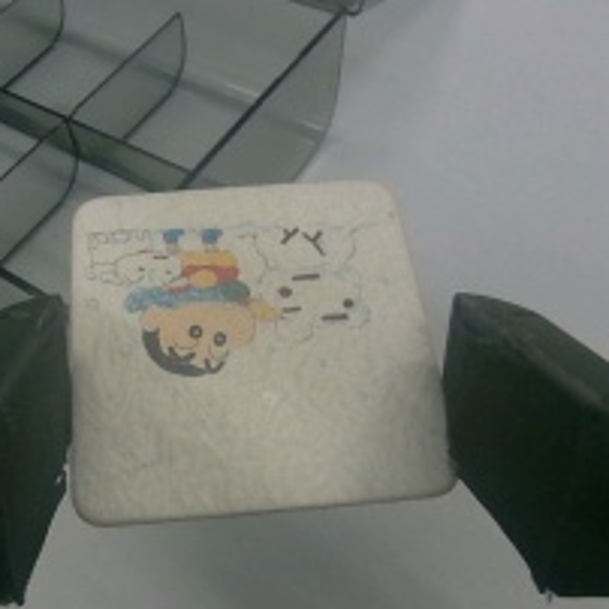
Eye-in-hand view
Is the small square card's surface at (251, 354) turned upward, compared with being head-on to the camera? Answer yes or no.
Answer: Yes
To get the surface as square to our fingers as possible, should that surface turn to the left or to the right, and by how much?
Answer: Turn it right by 3°
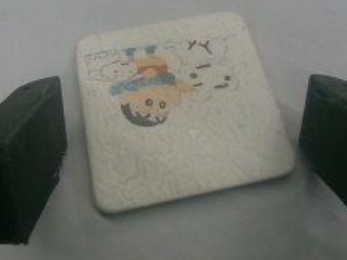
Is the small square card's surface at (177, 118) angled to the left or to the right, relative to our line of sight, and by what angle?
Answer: Right by 3°
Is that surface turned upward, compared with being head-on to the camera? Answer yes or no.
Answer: Yes
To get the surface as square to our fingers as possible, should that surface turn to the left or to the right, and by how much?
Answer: Turn it right by 1°
